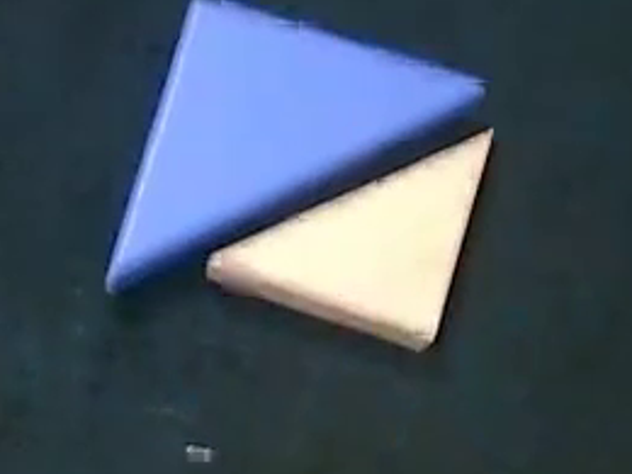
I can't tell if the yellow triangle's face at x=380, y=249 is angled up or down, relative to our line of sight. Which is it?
up

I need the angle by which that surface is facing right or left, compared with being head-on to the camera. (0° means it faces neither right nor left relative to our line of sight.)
right by 12°

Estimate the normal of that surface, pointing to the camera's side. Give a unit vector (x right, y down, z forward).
[0.15, -0.36, -0.92]

